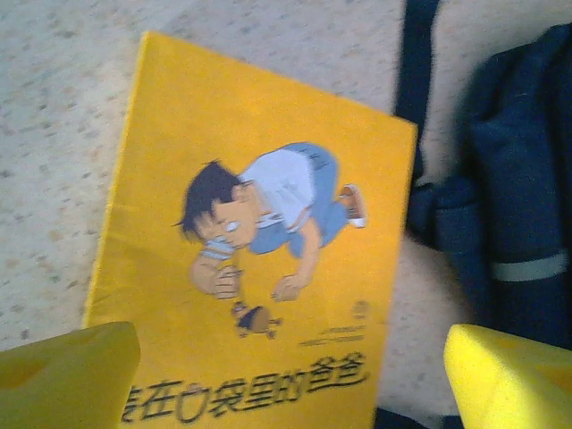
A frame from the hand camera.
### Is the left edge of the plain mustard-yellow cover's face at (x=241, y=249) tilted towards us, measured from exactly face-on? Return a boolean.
true

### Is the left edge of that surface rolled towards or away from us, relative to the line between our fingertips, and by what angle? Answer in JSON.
{"direction": "towards", "degrees": 24}

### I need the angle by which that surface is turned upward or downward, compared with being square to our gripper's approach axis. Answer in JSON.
{"direction": "up", "degrees": 28}

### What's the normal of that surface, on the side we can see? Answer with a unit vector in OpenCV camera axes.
[0.38, -0.01, -0.92]

